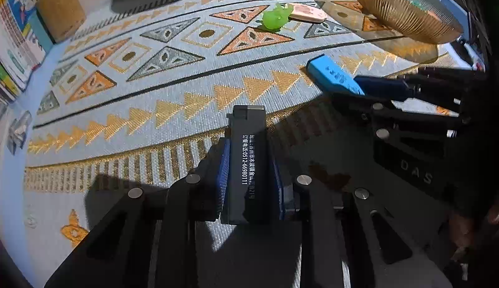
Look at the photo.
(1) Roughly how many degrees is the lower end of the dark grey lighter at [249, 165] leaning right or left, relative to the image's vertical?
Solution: right by 1°
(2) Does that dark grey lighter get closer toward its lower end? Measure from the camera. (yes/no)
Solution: yes
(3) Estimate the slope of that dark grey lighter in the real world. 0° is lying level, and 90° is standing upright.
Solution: 2°
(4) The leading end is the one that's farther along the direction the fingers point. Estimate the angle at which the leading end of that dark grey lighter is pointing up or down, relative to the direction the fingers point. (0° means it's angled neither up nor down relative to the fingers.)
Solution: up by 40°
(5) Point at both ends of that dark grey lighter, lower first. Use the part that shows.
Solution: [250, 225] and [247, 104]
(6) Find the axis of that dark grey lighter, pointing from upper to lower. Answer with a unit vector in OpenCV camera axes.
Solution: [0.02, 0.94, -0.34]
